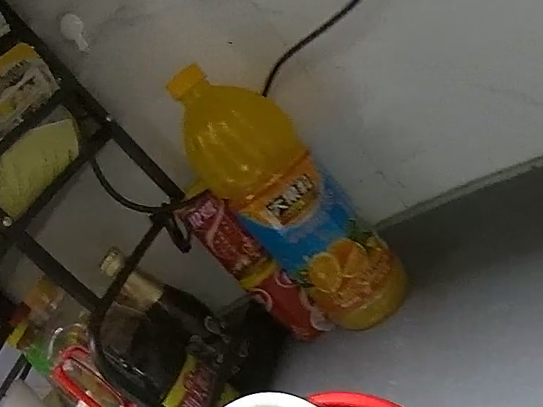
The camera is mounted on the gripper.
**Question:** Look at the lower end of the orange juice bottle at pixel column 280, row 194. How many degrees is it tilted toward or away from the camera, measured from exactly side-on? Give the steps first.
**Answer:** Ends: lower column 388, row 316; upper column 175, row 74
Axis, upper to lower (right, down, forward): x=0.66, y=0.73, z=0.15
Result: 9 degrees away

